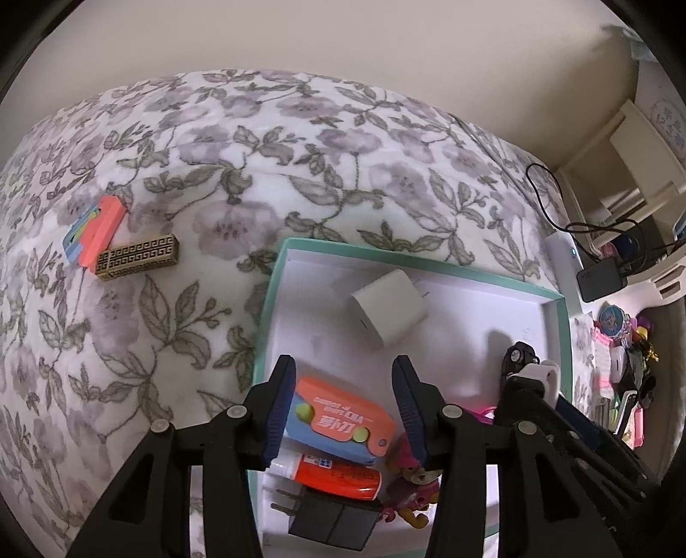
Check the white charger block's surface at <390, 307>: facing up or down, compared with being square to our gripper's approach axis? up
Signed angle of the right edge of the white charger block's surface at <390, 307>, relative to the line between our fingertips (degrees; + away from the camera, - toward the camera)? 11
